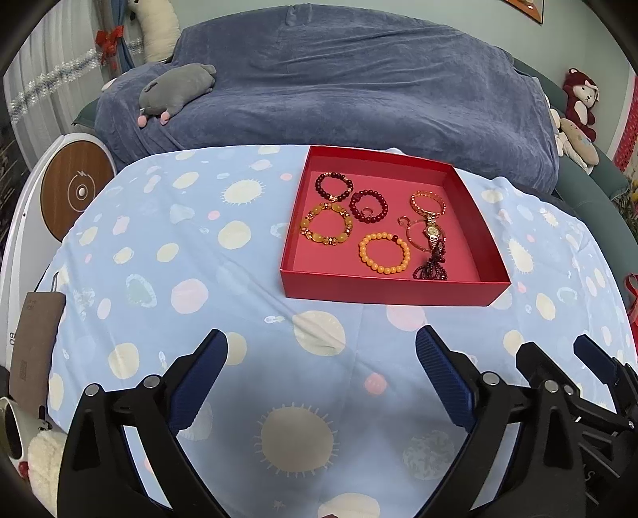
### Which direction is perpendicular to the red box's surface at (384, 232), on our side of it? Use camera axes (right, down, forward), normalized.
(0.02, -0.61, -0.79)

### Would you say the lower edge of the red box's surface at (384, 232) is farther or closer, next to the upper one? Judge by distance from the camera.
closer

